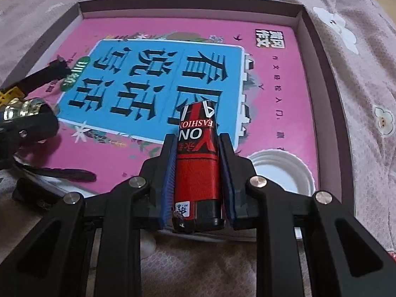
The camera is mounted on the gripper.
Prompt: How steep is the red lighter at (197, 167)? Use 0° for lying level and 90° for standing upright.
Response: 5°

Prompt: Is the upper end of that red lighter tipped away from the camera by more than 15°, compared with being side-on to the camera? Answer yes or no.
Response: yes

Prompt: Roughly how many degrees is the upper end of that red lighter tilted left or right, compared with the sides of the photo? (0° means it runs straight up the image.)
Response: 1° right

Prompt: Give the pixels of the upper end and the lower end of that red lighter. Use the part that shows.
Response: (198, 100) and (196, 232)

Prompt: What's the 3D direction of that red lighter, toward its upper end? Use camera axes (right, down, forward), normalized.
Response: x=0.01, y=-0.89, z=0.46

